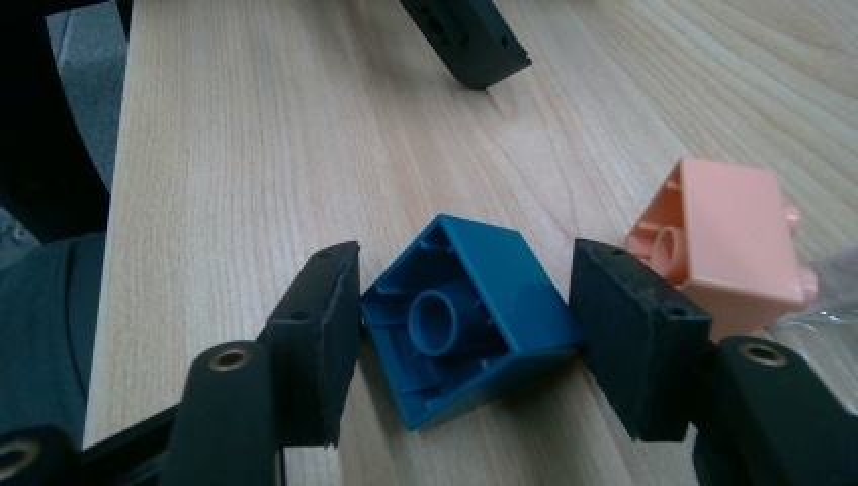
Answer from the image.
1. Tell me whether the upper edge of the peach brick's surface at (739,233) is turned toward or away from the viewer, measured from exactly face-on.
away from the viewer
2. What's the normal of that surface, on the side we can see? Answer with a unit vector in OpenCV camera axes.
x=-0.06, y=-0.52, z=-0.85
